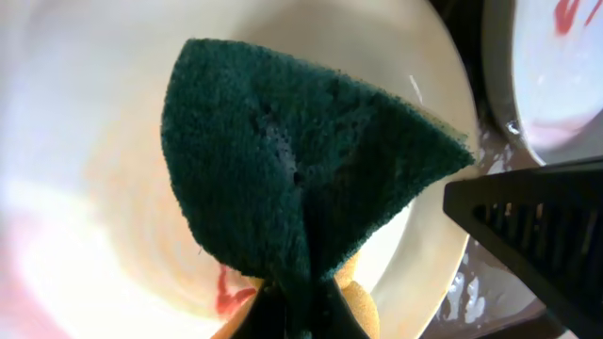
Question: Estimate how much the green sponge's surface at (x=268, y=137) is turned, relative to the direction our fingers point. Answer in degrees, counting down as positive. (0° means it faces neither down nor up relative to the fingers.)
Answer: -26

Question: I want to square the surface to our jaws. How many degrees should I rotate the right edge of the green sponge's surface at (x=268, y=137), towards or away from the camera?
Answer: 0 deg.

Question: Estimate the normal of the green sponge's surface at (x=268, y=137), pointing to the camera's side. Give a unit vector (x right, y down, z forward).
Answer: [0.00, 0.00, -1.00]

